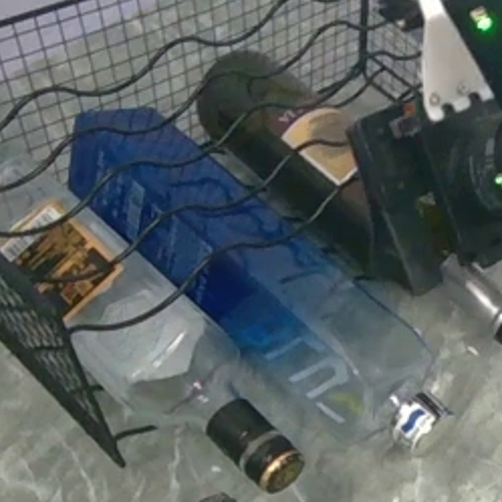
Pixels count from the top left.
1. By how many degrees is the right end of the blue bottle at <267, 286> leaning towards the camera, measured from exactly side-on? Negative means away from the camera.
29
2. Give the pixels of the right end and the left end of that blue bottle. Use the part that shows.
<428, 436> and <83, 114>
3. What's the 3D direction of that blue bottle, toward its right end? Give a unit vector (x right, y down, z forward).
x=0.63, y=0.60, z=-0.49
